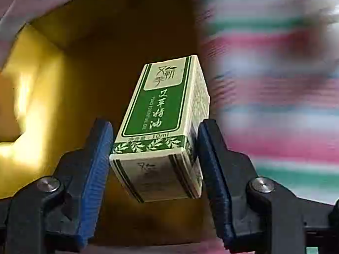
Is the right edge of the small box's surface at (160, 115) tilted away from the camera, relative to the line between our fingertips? nope
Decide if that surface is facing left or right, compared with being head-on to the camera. left
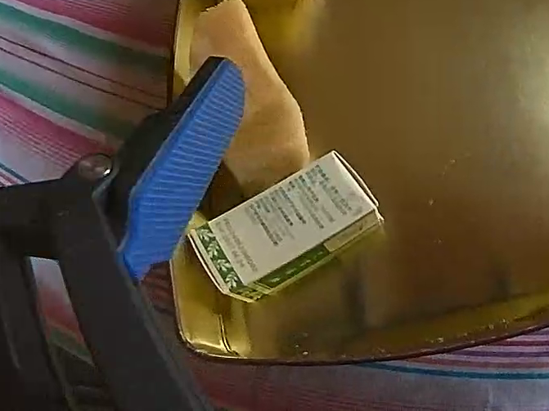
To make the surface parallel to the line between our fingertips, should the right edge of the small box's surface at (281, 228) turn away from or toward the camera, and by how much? turn it 2 degrees toward the camera
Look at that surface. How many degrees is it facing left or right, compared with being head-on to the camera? 12 degrees left
